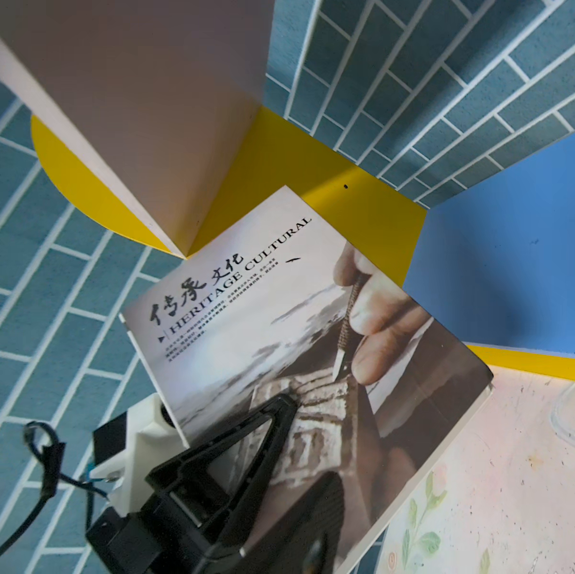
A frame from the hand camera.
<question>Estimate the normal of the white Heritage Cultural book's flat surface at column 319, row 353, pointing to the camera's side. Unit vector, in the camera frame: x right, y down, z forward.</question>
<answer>x=-0.52, y=-0.47, z=-0.71</answer>
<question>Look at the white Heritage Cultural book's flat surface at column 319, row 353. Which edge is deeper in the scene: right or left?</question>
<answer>left</answer>
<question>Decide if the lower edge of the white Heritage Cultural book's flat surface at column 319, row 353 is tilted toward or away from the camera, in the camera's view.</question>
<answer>toward</answer>
